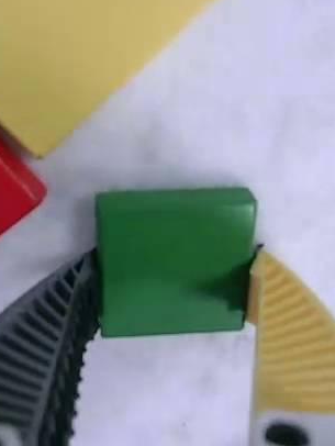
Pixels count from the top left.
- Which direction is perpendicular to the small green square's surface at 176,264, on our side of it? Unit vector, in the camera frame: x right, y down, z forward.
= [0.08, 0.47, -0.88]
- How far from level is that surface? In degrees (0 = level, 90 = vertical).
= 5°
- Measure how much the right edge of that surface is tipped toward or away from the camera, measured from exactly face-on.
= 6° away from the camera
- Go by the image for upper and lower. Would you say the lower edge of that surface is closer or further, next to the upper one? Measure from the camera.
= further
